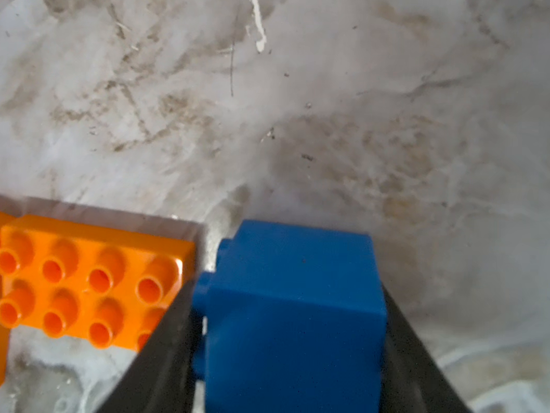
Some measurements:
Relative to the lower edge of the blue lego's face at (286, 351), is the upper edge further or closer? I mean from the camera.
closer

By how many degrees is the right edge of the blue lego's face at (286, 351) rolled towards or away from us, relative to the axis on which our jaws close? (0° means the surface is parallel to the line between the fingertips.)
6° towards

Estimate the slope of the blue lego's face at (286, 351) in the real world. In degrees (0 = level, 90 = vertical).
6°

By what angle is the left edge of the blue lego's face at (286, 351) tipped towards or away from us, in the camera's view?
6° away

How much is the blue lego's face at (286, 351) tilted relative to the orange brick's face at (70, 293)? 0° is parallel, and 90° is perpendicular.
5°

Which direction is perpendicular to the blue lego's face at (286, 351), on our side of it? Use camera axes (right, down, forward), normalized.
x=-0.12, y=0.30, z=-0.95

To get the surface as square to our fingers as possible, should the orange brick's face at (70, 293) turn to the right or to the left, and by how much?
turn it 11° right

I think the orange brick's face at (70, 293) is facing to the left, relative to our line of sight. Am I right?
yes

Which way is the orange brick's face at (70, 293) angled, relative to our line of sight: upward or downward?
down

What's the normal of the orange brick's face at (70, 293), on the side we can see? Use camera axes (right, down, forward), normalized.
x=-0.19, y=0.34, z=-0.92

